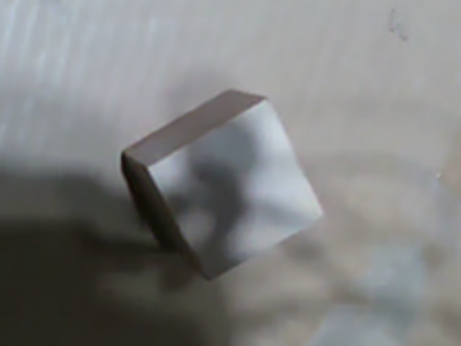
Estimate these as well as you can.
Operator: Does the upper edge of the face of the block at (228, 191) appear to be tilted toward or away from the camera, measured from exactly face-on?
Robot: Toward.
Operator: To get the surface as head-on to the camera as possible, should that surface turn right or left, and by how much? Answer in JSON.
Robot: {"turn": "left", "degrees": 15}
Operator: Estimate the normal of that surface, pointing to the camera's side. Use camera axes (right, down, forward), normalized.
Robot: (0.26, 0.14, -0.96)
